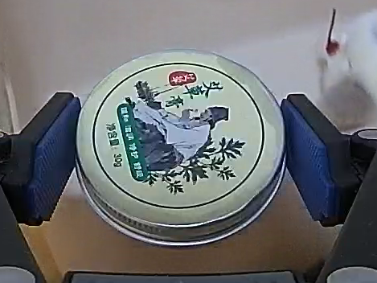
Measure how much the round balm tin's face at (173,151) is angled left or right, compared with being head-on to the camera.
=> 2 degrees left
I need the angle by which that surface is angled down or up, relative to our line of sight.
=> 26 degrees up
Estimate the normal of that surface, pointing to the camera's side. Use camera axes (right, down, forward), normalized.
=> x=-0.01, y=-0.45, z=-0.90
